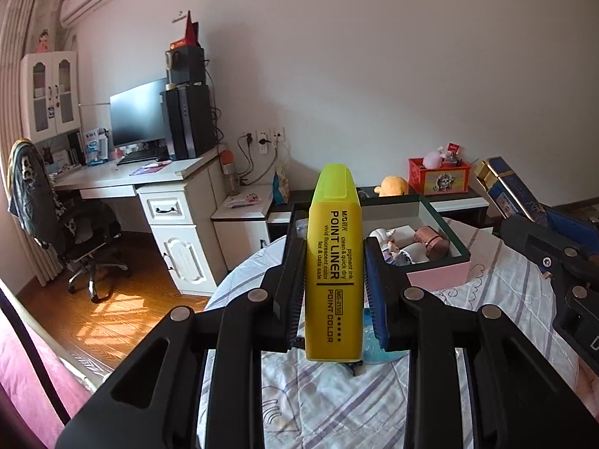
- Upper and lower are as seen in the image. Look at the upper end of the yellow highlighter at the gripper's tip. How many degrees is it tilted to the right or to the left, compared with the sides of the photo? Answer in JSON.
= {"direction": "right", "degrees": 1}
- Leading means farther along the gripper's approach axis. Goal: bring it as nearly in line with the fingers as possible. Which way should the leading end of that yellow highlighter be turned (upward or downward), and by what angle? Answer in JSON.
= {"turn": "down", "degrees": 42}
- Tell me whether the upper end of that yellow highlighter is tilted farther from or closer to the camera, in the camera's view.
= farther
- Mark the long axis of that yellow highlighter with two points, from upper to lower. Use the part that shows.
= <337, 164> and <333, 361>
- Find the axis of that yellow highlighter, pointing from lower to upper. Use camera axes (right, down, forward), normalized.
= [0.08, -0.92, 0.37]
